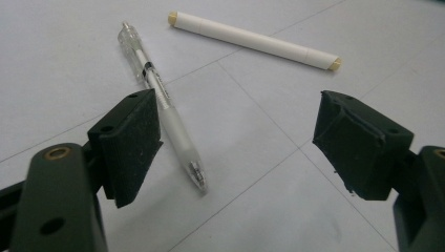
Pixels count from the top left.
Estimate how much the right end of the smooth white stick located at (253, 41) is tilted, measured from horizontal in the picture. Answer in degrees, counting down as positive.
15
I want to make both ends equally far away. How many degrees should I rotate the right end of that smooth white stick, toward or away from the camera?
turn it away from the camera by 2 degrees
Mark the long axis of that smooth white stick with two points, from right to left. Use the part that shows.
(340, 65) and (168, 17)
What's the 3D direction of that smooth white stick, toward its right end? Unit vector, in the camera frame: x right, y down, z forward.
[0.96, 0.29, -0.05]
